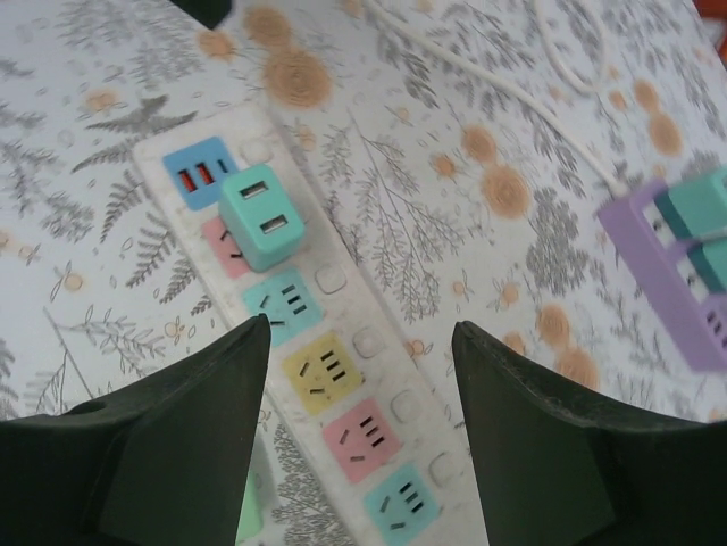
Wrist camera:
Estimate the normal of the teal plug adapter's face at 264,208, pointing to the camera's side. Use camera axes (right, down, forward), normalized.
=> (0.30, -0.19, -0.93)
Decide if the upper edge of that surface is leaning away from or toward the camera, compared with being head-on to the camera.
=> away
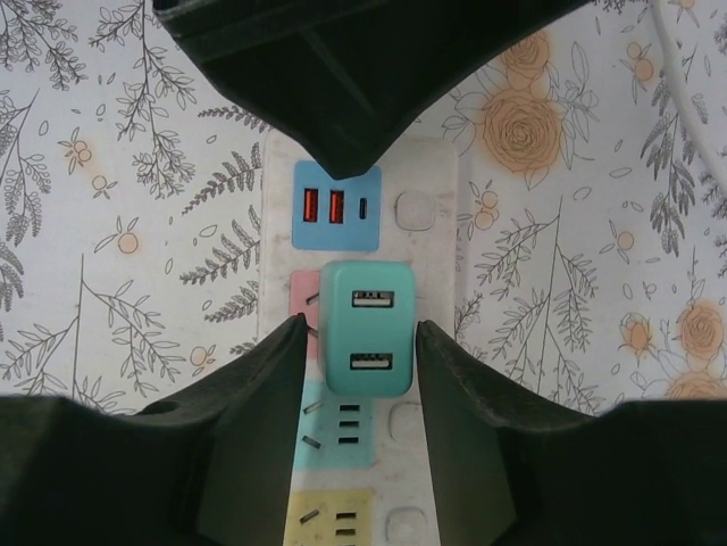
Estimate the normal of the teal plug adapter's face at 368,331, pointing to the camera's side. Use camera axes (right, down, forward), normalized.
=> (0.16, -0.01, -0.99)
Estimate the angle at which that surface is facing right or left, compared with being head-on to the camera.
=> 10 deg right
